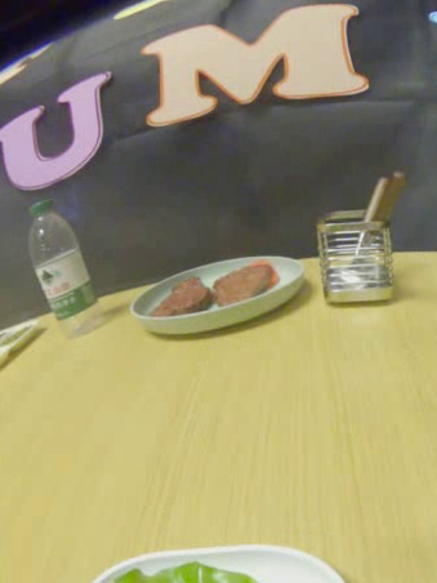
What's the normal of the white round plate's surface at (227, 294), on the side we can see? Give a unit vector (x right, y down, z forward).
(-0.26, -0.90, -0.35)

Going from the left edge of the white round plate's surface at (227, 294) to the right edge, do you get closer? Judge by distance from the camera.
Yes.

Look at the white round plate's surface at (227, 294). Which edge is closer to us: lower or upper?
Lower.

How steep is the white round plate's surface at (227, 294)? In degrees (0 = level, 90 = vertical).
5 deg.

